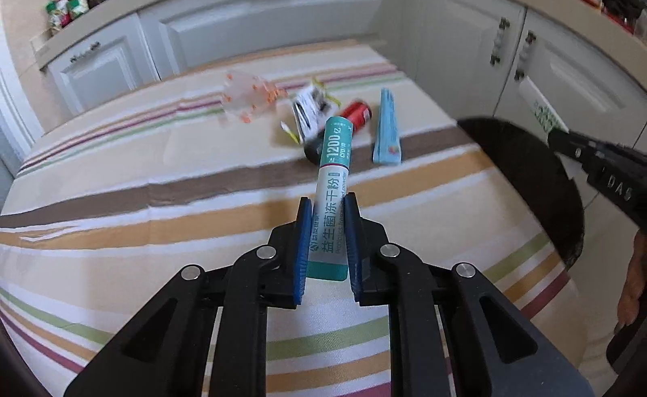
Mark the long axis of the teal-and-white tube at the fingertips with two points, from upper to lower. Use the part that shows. (337, 116) and (324, 280)
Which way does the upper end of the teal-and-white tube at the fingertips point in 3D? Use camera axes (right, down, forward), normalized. x=0.09, y=-0.94, z=0.33
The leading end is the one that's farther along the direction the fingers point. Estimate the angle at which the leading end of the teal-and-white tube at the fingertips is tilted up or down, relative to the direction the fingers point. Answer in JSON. {"direction": "up", "degrees": 43}
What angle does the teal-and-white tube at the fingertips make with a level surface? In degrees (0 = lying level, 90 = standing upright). 14 deg
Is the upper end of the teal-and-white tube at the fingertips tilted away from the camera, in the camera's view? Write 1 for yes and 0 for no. 1
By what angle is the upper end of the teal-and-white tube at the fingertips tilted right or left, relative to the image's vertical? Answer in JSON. {"direction": "right", "degrees": 4}
